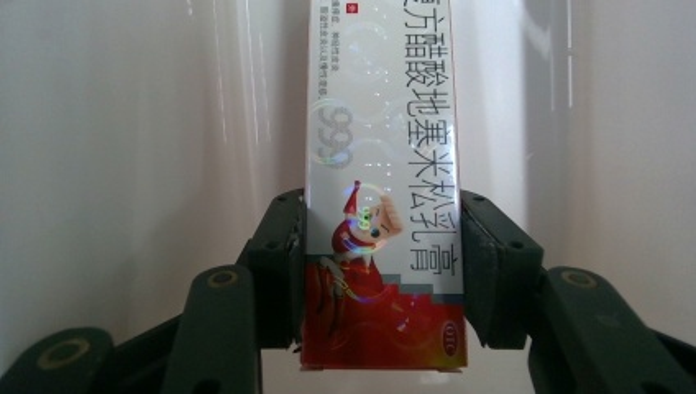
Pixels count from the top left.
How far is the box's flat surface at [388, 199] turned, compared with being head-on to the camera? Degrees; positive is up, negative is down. 11
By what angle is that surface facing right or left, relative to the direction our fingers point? left by 2°
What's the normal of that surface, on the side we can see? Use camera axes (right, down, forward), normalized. (-0.02, -0.20, -0.98)
